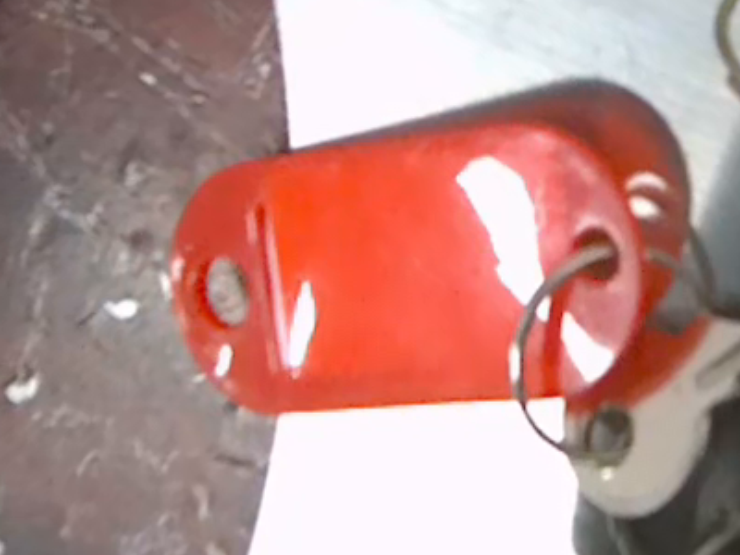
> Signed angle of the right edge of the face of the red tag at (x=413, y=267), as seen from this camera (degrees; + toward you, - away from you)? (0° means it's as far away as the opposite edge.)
32
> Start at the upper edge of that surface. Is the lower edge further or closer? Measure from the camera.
further
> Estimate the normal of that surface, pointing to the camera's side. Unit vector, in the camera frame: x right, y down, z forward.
[-0.54, 0.22, -0.81]
